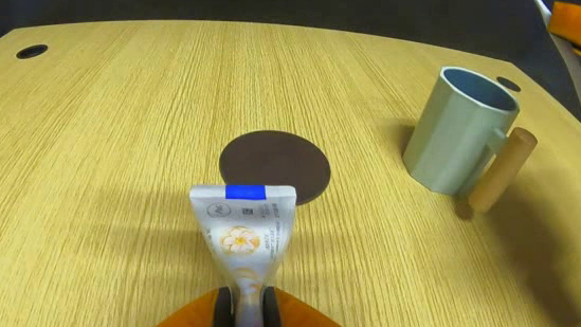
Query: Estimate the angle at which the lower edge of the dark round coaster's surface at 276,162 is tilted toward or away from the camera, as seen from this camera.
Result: Toward the camera by 46 degrees.
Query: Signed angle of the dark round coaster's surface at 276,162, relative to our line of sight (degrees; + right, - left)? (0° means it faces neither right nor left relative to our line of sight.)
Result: 10
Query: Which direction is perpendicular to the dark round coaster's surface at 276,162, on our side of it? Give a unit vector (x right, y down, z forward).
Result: x=0.15, y=-0.72, z=-0.68
